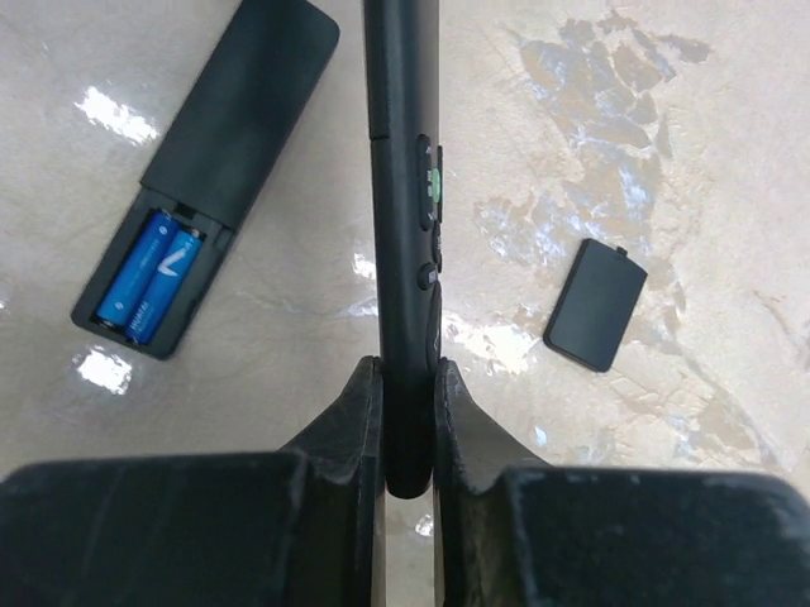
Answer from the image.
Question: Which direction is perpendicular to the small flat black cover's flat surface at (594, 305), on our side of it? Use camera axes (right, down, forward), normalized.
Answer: (0.23, -0.05, -0.97)

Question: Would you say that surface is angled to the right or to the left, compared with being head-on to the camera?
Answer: To the right

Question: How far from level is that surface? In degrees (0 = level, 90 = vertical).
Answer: 2 deg

